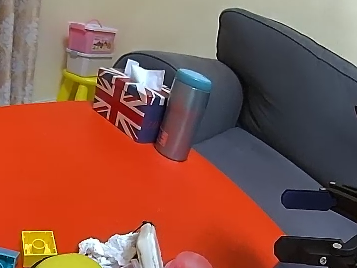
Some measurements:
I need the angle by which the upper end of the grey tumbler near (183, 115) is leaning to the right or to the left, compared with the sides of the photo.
to the right by 17 degrees

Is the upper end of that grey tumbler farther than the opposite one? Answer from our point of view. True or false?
false

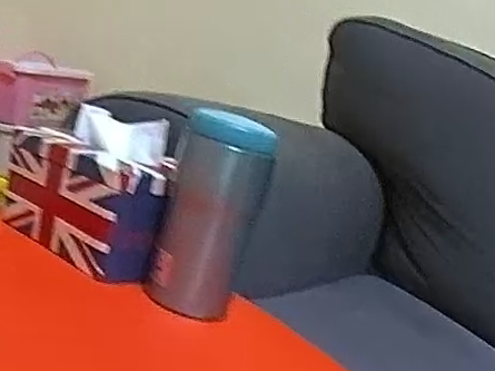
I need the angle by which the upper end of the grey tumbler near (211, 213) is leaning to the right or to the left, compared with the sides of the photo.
to the right by 16 degrees

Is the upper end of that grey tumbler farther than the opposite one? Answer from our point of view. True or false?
false

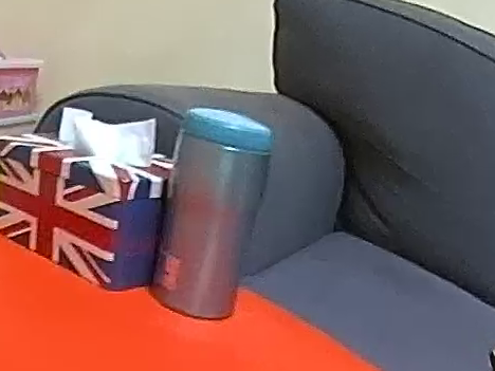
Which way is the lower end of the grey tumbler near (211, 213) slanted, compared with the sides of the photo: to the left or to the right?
to the left

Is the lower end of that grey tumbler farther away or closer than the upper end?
farther away

